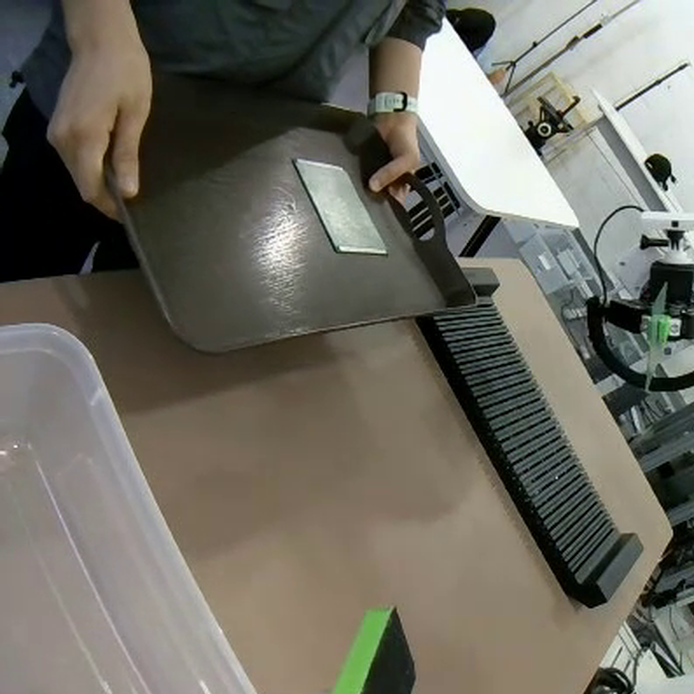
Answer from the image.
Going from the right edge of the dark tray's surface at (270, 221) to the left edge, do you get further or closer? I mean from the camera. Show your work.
Normal (right, down, forward): x=0.64, y=-0.48, z=-0.60
Result: closer

